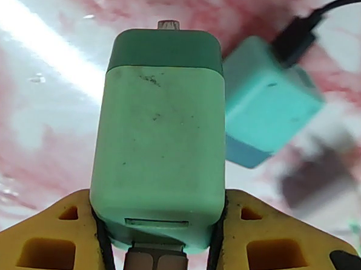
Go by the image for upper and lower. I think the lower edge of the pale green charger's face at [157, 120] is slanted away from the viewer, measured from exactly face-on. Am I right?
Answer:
no
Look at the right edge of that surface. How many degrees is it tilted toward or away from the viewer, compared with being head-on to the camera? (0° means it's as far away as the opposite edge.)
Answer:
5 degrees toward
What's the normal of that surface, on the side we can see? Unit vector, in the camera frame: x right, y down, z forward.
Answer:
x=-0.03, y=-0.31, z=-0.95
